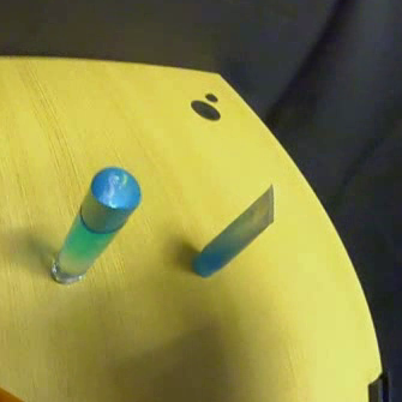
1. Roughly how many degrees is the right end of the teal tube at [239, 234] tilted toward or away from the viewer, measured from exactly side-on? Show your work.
Ends: right [280, 192]; left [195, 273]
Axis, left to right (right, down, forward): x=0.47, y=-0.60, z=-0.65
Result: 41 degrees toward
